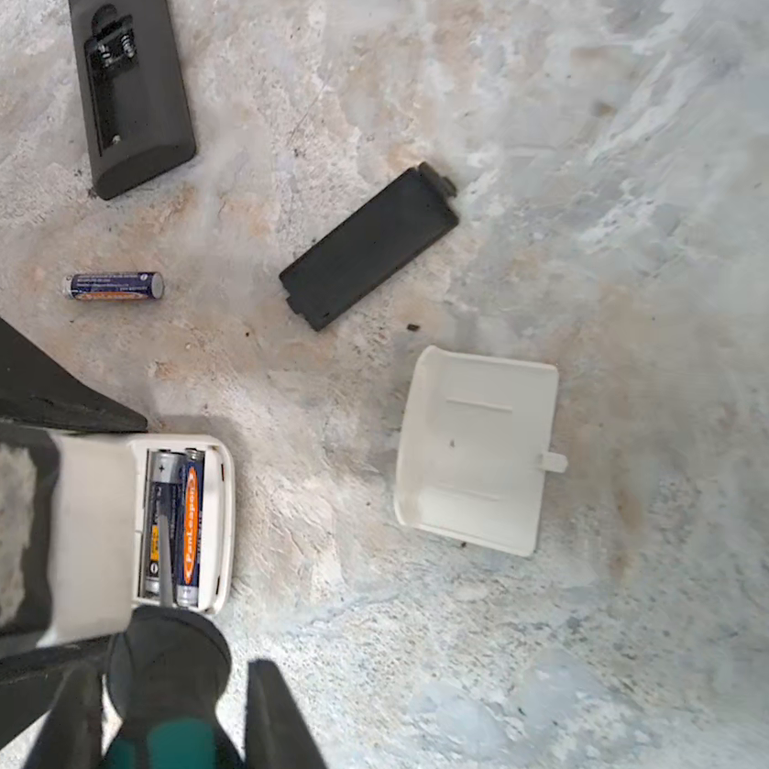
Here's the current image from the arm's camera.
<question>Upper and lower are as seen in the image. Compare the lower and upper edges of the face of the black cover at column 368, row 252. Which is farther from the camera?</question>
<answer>Upper.</answer>
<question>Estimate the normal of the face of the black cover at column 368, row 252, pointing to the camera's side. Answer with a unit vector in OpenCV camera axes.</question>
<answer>x=-0.17, y=-0.16, z=-0.97</answer>
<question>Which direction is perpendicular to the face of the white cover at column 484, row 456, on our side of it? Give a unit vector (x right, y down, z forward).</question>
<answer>x=-0.13, y=-0.16, z=-0.98</answer>
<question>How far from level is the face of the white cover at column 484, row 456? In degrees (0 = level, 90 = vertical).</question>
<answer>1 deg.</answer>
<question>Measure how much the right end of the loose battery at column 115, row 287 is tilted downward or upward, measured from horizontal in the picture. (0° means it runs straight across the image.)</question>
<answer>Up by 1 deg.</answer>
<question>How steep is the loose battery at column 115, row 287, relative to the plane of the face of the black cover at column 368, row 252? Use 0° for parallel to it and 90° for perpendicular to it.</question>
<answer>1 deg.</answer>
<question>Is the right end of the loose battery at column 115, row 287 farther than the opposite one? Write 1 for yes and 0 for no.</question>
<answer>0</answer>
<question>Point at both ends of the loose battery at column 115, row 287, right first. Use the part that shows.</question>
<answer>column 163, row 286 and column 67, row 288</answer>
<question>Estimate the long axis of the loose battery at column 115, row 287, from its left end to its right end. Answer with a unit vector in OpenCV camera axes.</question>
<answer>x=0.99, y=0.05, z=-0.16</answer>
